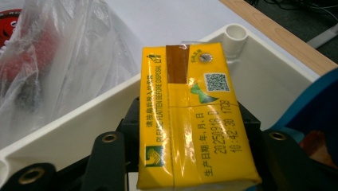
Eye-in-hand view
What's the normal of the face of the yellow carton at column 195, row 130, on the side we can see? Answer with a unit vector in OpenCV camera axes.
(-0.06, -0.50, -0.86)
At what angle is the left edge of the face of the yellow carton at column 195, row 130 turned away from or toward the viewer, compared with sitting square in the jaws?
away from the viewer by 4 deg
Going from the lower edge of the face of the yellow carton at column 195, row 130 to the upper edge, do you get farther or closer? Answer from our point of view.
farther
